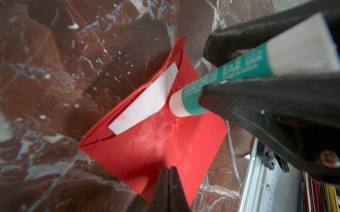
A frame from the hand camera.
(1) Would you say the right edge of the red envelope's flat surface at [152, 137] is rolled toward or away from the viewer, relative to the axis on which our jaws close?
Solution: away from the viewer
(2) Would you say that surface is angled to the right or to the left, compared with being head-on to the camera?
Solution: to the right
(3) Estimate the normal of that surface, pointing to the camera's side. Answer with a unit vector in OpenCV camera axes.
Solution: x=0.58, y=-0.02, z=-0.81
